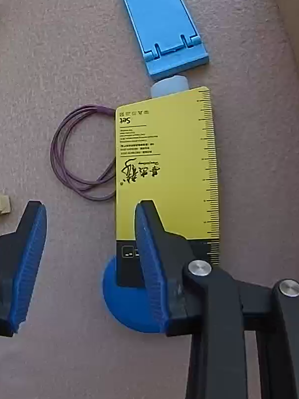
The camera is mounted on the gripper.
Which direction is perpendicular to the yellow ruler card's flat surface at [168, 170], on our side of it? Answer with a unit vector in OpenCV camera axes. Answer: (-0.24, -0.06, -0.97)
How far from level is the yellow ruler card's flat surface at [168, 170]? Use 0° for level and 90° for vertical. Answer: 1°.
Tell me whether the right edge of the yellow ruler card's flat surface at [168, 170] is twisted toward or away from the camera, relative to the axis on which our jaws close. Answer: Toward the camera.
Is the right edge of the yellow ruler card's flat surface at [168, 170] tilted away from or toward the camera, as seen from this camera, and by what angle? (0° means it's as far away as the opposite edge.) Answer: 10° toward the camera.
